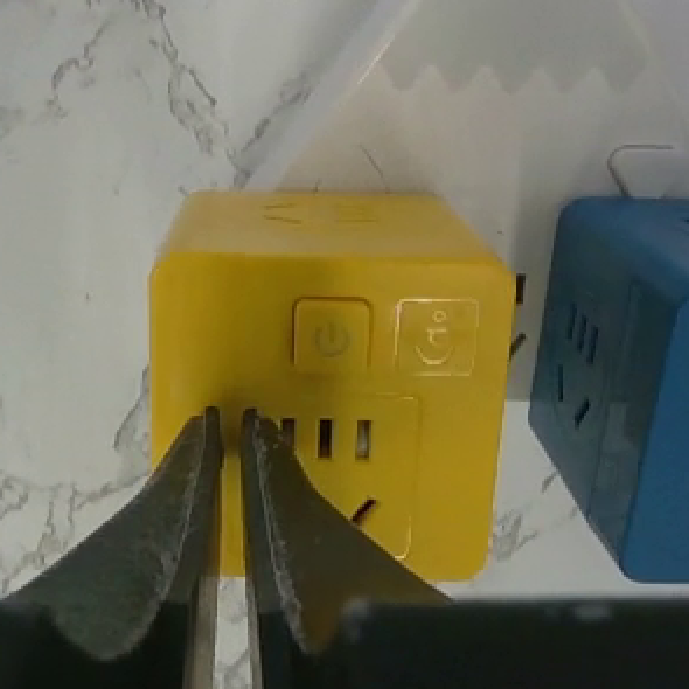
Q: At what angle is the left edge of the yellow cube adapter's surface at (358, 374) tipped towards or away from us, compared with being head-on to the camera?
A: 7° towards
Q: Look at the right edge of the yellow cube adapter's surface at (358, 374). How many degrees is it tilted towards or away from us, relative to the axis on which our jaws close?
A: 0°
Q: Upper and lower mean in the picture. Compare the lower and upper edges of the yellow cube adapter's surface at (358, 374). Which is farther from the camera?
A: Lower
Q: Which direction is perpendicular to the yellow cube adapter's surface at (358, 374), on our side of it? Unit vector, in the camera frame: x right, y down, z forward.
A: [0.10, 0.28, -0.96]
